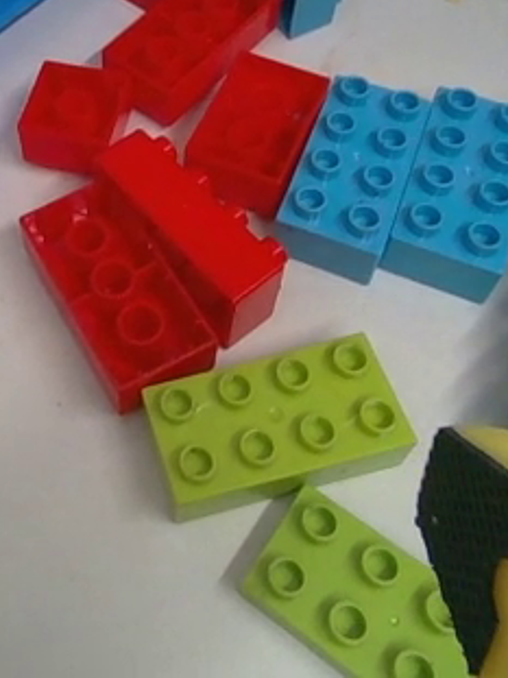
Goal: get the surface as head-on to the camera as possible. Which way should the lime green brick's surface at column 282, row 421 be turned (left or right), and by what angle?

turn it 9 deg left

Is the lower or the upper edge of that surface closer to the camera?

the lower edge

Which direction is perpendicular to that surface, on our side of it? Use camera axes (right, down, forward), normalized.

(0.12, -0.40, -0.91)

